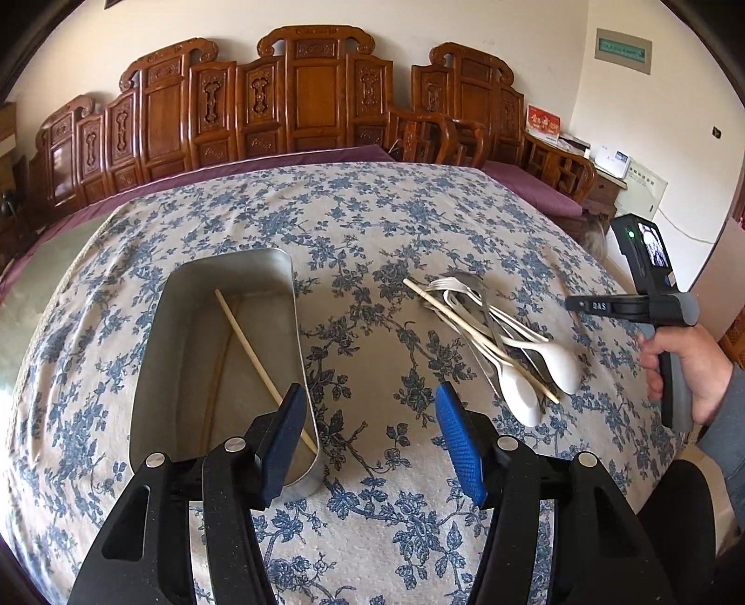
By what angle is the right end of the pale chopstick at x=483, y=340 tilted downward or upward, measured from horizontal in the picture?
down by 38 degrees
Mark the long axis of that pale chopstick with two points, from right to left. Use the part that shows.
x=559, y=402 and x=403, y=279
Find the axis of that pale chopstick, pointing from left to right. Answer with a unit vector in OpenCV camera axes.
(0.71, 0.57, -0.41)
